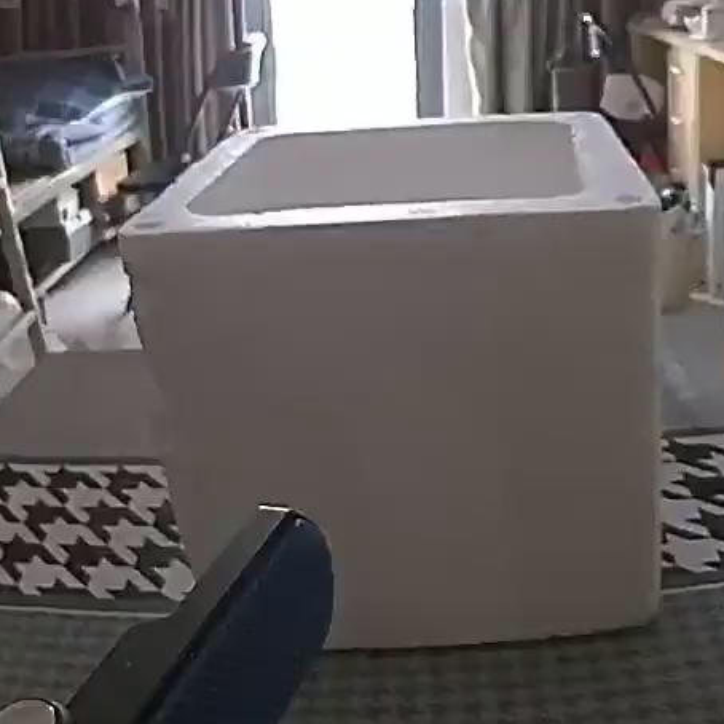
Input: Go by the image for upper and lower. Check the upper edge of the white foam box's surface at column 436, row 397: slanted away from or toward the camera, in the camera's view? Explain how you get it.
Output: Normal (right, down, forward): (-0.10, 0.41, -0.91)
Result: toward
